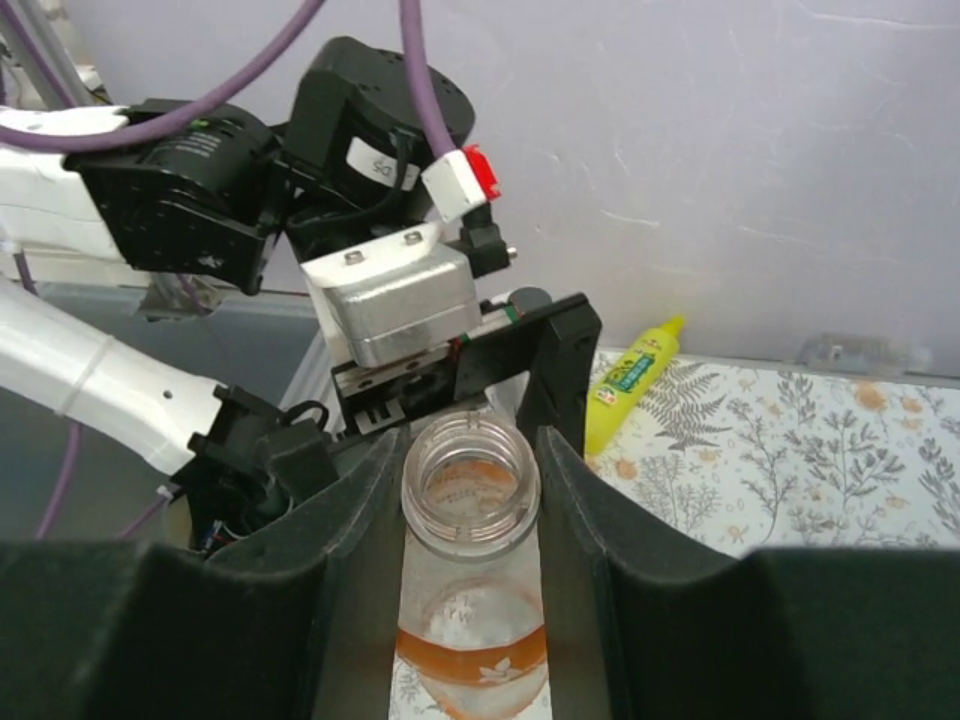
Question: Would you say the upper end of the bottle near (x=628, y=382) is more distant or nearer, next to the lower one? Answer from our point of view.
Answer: more distant

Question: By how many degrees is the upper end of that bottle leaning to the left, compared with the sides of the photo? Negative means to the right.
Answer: -36

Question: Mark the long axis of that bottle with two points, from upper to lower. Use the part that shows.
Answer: (x=678, y=315) and (x=580, y=448)

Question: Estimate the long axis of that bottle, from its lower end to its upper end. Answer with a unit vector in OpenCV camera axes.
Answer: (0.59, -0.59, 0.56)

